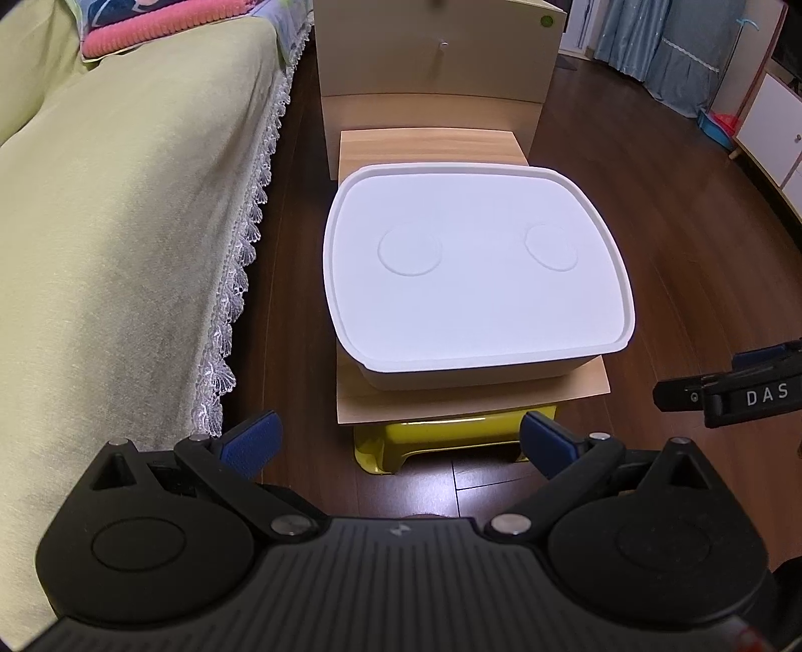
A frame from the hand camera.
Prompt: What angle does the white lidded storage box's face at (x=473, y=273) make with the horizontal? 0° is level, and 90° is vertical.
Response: 5°

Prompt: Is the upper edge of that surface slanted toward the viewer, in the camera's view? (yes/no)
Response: No

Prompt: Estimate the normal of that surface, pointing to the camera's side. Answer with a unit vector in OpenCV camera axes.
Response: (0.00, -0.45, -0.90)

